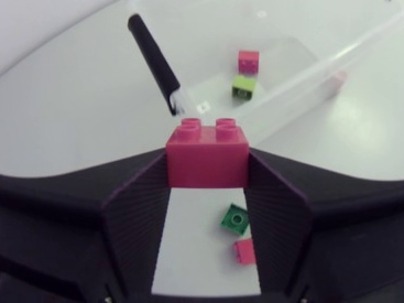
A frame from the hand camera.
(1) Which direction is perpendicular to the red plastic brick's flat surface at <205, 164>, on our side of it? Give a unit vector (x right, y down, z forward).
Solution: (-0.01, 0.33, -0.94)
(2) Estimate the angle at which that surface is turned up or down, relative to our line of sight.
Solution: down by 22°
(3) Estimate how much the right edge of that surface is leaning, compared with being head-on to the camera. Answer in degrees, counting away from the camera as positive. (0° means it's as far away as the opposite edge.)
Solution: 0
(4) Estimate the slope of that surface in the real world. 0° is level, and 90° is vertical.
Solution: 39°
